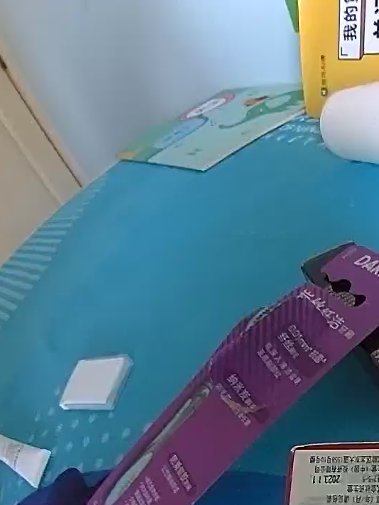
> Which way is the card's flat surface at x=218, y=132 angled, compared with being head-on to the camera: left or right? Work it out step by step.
Normal (right, down, forward): x=-0.49, y=-0.73, z=-0.48
Result: left
